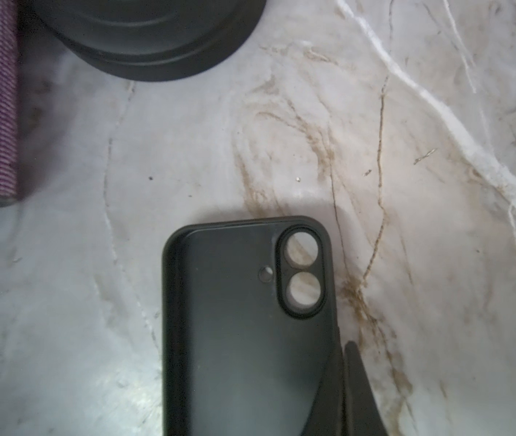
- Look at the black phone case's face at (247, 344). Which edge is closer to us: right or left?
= Right.
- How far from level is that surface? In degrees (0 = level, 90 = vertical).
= 3°.
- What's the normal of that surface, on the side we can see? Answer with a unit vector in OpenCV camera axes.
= [-0.31, -0.10, -0.95]
